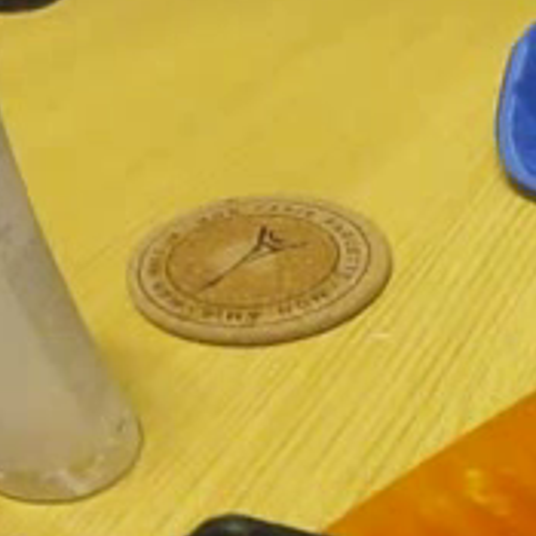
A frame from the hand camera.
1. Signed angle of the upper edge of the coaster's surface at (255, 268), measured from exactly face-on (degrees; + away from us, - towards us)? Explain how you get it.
Normal (right, down, forward): [-0.19, -0.81, -0.55]
Result: 56
